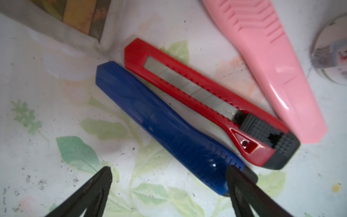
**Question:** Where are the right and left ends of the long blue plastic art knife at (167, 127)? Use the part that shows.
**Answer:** (247, 196) and (98, 66)

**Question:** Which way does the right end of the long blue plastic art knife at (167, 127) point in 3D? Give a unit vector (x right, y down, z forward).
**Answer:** (0.78, 0.63, 0.04)

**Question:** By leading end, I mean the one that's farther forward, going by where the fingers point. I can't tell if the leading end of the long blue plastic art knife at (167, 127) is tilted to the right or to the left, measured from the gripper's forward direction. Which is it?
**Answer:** left

